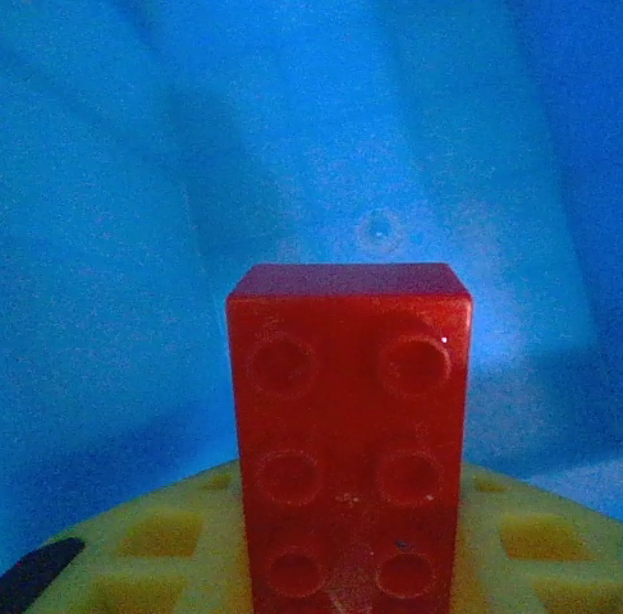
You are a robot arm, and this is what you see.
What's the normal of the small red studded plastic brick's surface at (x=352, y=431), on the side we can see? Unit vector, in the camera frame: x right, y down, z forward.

[-0.07, 0.25, -0.97]

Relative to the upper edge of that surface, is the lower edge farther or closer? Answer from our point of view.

Farther

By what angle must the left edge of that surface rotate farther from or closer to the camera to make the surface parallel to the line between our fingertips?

Turn it 1° farther from the camera

